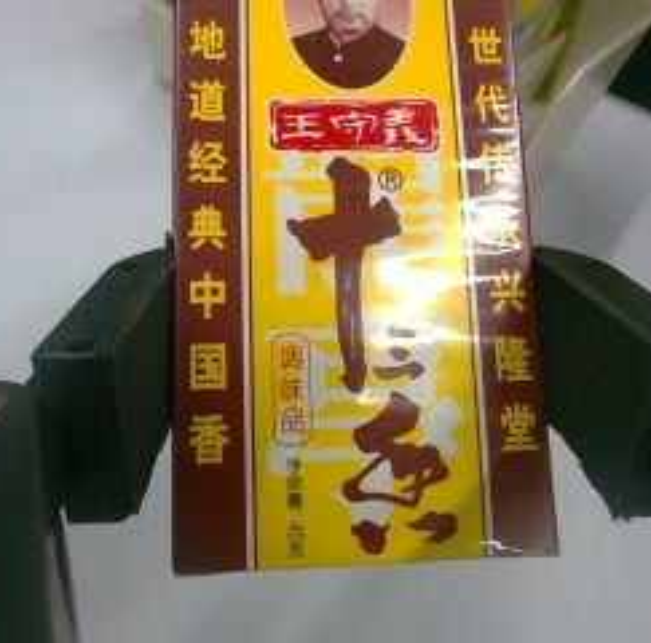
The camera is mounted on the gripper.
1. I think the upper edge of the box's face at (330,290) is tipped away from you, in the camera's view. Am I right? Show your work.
Normal (right, down, forward): (0.10, -0.16, -0.98)
Result: yes
